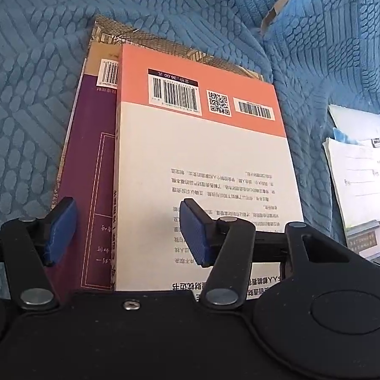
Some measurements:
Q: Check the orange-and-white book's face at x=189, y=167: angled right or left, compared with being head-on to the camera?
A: right
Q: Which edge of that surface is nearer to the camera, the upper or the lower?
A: lower
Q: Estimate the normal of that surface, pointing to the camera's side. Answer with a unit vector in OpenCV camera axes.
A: x=0.45, y=-0.33, z=-0.83
